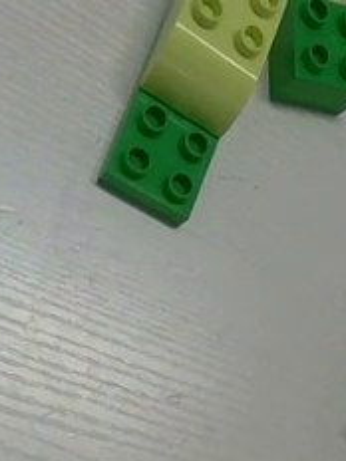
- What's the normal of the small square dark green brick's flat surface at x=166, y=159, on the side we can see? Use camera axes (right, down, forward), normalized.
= x=0.34, y=-0.22, z=-0.91
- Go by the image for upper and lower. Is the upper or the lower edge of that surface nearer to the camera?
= lower
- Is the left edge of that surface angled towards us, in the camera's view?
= yes
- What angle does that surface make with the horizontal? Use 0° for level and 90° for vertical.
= 3°
